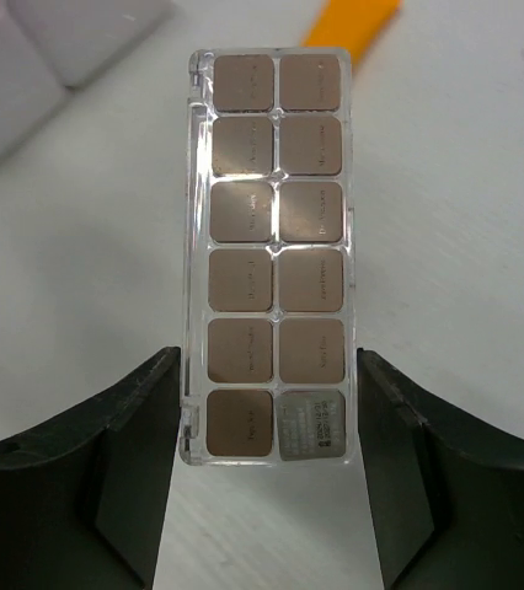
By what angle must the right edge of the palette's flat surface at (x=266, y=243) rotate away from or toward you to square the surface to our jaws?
turn it 6 degrees toward me

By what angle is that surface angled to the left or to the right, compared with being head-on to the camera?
5 degrees right

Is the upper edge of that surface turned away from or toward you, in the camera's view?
away

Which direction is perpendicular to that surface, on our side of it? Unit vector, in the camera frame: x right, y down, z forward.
(0.07, -0.07, -0.99)

